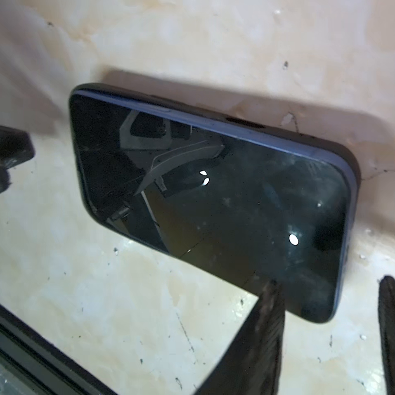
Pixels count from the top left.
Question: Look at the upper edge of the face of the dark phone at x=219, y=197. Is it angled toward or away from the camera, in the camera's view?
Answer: Toward

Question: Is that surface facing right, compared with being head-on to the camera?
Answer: Nope

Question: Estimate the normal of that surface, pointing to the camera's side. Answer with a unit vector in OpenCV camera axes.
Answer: x=-0.65, y=0.41, z=-0.64

